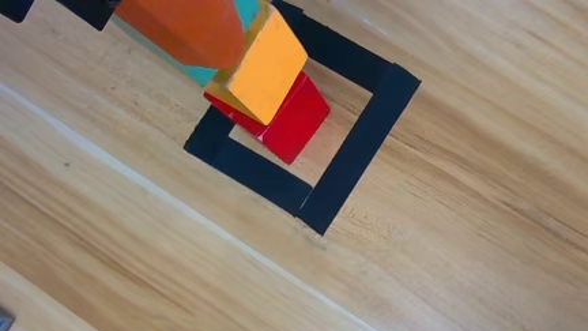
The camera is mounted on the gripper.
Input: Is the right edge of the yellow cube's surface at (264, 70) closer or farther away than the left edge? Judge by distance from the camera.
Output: farther away
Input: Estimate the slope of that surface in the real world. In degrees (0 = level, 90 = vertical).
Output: 84°
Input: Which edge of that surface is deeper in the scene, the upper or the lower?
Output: the lower edge
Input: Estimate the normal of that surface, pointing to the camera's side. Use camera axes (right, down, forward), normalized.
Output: (0.71, 0.43, -0.55)
